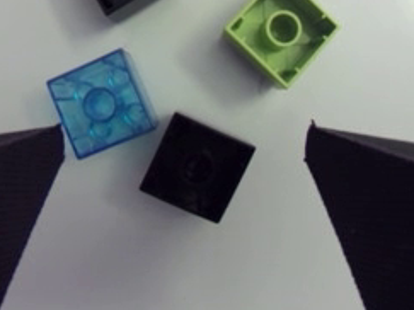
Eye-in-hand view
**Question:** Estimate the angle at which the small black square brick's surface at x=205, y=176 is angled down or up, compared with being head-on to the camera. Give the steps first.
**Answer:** Normal (right, down, forward): x=0.04, y=0.13, z=-0.99
Result: 11 degrees down

